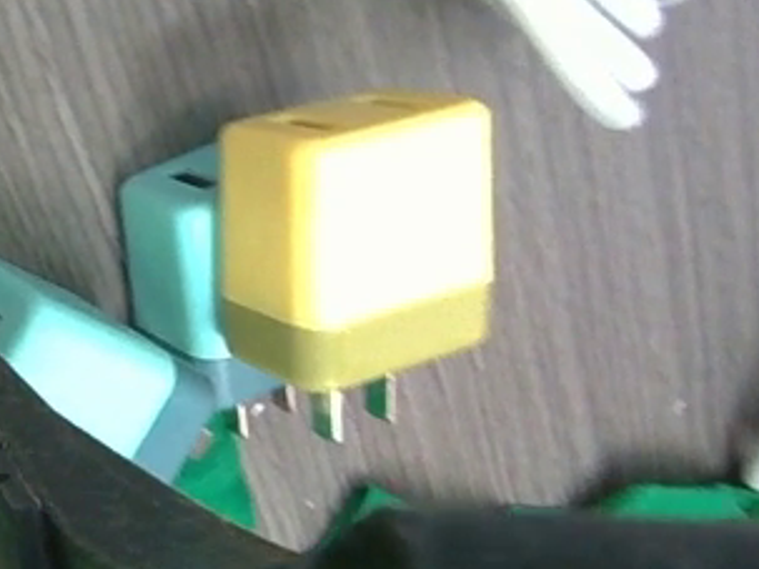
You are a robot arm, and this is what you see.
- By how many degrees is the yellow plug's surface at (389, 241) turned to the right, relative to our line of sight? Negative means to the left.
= 45
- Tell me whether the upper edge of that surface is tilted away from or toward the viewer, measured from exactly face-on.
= Toward the viewer.
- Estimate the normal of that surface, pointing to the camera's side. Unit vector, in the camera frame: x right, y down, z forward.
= x=0.69, y=0.23, z=-0.69
